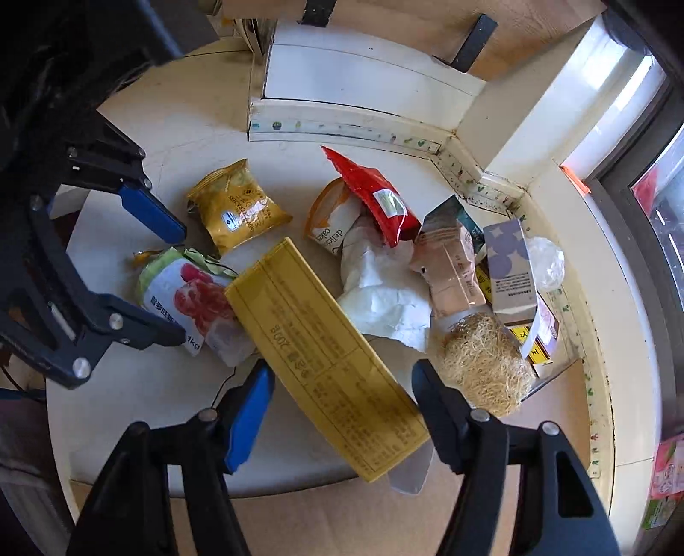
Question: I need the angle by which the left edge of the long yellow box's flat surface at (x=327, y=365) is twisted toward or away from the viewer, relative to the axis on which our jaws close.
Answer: away from the viewer by 4°

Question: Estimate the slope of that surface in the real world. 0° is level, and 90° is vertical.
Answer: 27°

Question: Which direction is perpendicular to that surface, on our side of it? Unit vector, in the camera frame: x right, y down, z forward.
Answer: (-0.07, -0.18, -0.98)

